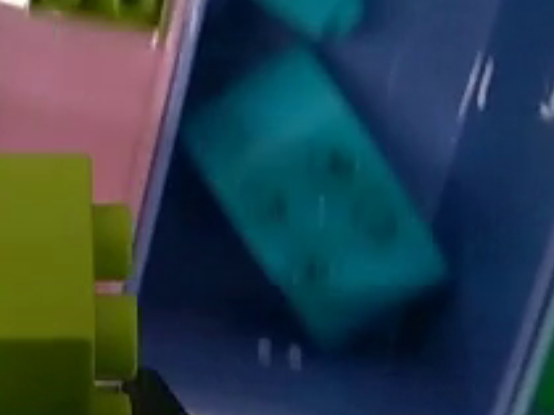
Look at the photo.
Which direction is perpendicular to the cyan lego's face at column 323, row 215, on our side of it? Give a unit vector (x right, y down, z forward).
(0.16, 0.16, -0.97)

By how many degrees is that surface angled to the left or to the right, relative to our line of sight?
12 deg right.

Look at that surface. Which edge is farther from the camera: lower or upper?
Lower.

